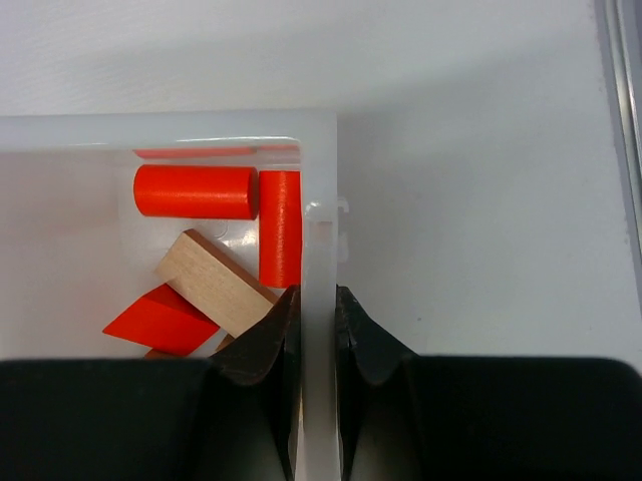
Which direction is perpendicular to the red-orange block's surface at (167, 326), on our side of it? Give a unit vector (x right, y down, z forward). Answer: x=0.27, y=0.36, z=-0.89
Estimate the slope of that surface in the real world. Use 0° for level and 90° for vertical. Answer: 16 degrees
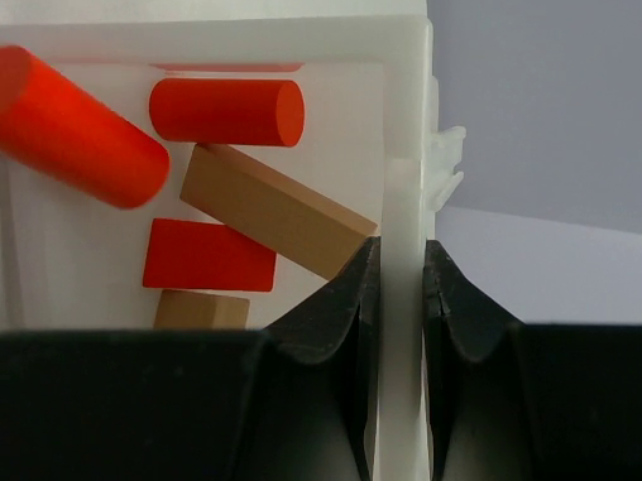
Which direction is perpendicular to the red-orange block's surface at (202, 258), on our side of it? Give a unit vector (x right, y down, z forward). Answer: x=-0.19, y=0.09, z=-0.98
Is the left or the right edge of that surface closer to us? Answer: The right edge
